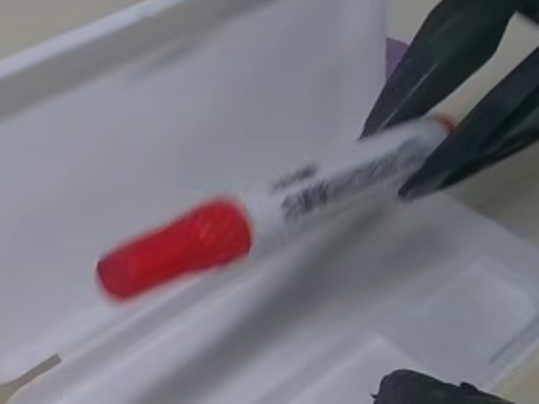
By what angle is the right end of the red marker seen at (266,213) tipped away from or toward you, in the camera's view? away from me by 41°
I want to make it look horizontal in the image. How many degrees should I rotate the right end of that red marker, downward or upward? turn it downward by 23°
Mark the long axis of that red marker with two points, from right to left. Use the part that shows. (454,132) and (101,284)
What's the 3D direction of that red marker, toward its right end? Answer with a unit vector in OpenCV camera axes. x=0.71, y=-0.30, z=0.63
